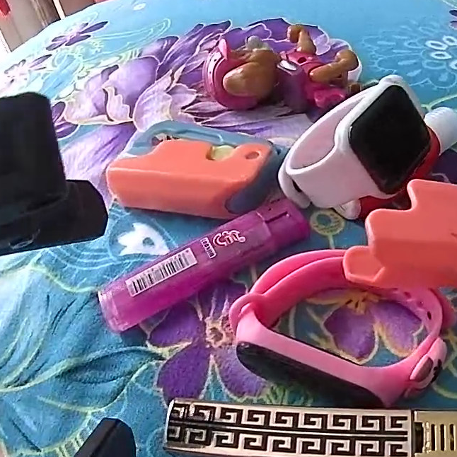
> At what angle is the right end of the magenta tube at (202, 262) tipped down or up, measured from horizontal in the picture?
Up by 28°
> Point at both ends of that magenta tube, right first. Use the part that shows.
(303, 211) and (103, 317)
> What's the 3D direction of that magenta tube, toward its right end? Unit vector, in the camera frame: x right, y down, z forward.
[0.88, -0.45, 0.12]
